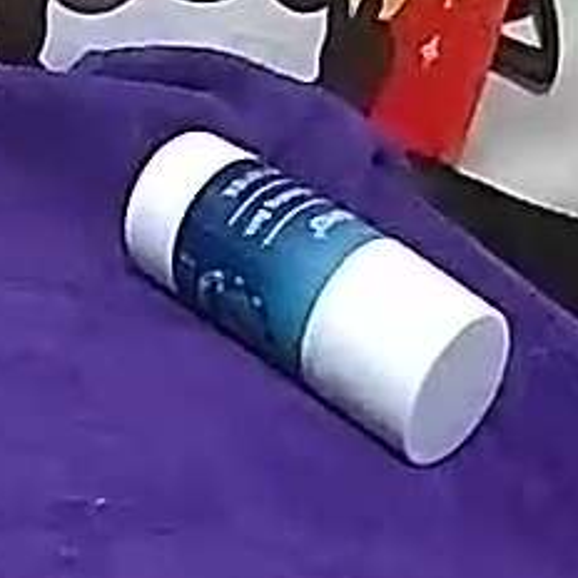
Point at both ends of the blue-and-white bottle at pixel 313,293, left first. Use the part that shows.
135,178 and 483,420
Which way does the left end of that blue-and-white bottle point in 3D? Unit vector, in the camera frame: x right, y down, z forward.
x=-0.75, y=-0.48, z=0.45
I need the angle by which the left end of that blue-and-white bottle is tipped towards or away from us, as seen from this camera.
away from us by 26 degrees
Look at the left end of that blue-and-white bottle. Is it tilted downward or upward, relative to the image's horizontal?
upward
